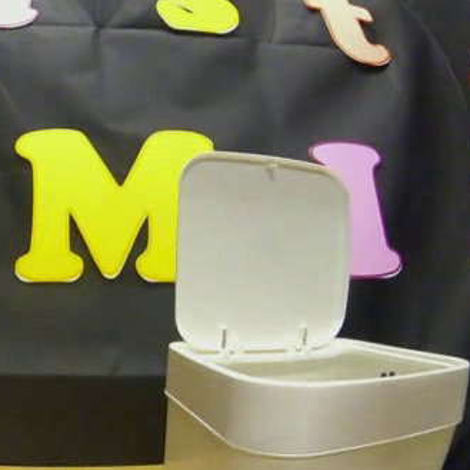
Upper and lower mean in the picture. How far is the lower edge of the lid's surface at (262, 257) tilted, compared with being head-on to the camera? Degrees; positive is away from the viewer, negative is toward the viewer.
-2

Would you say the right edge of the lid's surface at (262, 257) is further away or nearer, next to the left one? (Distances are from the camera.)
further away

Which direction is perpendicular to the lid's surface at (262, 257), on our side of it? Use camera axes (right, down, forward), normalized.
[0.42, -0.08, -0.90]

